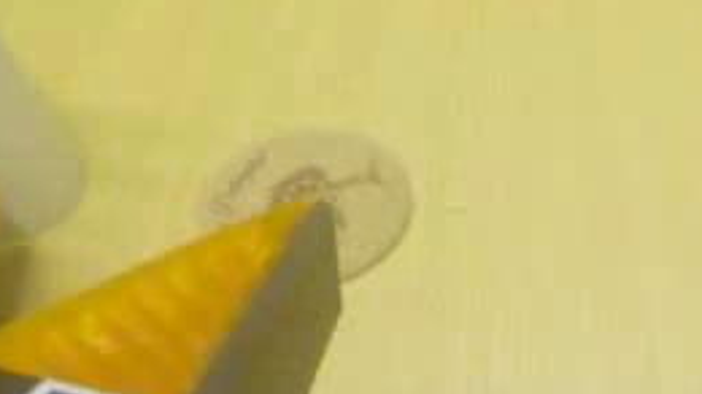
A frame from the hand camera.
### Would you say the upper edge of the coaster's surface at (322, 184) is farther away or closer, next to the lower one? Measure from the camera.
Farther away.

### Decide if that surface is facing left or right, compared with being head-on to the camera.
Left.

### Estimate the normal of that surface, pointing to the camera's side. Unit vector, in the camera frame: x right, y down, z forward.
(-0.23, -0.55, -0.81)

